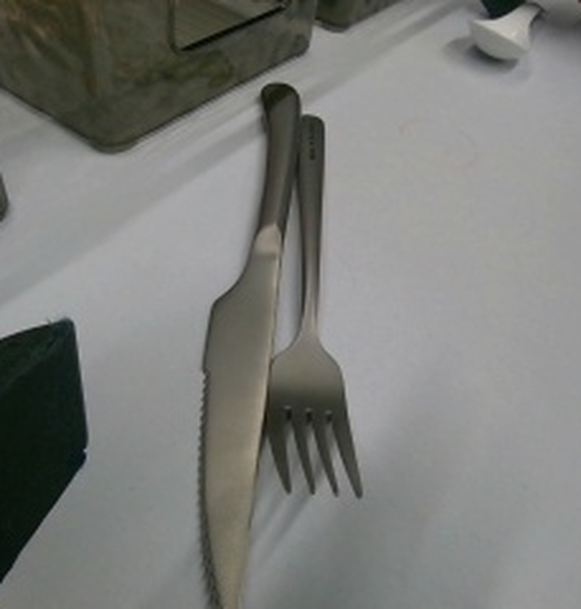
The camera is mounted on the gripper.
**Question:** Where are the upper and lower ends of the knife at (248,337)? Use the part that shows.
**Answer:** (291,86) and (202,605)

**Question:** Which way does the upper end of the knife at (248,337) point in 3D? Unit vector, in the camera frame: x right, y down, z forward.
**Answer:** (0.09, -0.77, 0.64)

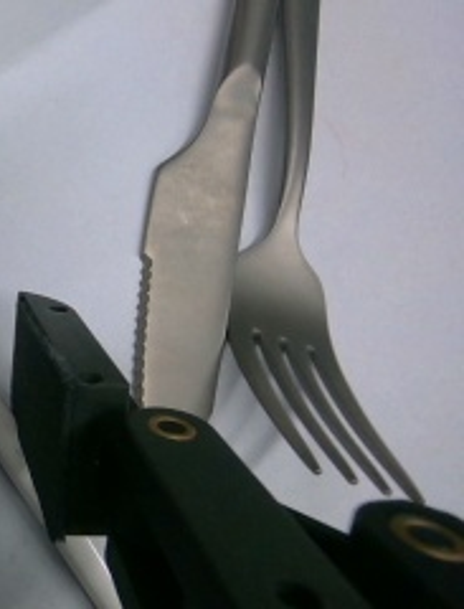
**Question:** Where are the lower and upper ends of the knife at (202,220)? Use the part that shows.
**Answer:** (152,407) and (260,0)

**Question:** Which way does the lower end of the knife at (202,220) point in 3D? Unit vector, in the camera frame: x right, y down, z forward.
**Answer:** (-0.17, 0.86, -0.48)

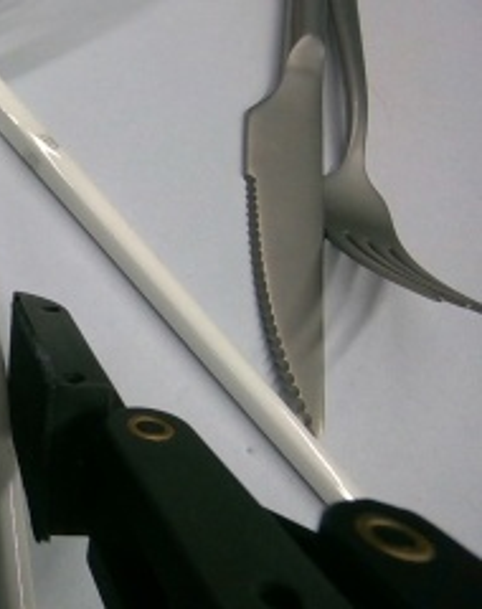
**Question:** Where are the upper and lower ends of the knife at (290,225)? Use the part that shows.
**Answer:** (292,1) and (288,432)

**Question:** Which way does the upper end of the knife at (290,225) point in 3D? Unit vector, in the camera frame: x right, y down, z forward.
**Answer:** (0.04, -0.84, 0.53)

